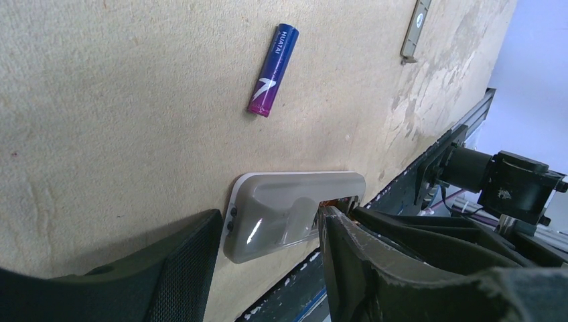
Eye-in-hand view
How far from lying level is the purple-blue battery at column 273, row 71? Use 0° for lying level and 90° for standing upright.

1°

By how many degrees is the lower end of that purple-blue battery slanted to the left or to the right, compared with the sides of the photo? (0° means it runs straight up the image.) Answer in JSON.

{"direction": "left", "degrees": 20}

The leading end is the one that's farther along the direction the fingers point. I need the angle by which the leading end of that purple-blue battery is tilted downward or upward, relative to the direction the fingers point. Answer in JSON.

{"direction": "up", "degrees": 47}

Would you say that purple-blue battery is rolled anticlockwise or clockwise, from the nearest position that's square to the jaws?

clockwise

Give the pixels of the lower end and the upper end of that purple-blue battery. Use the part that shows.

column 257, row 114 and column 289, row 25

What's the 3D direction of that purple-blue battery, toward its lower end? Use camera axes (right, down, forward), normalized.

x=-0.34, y=0.94, z=0.08

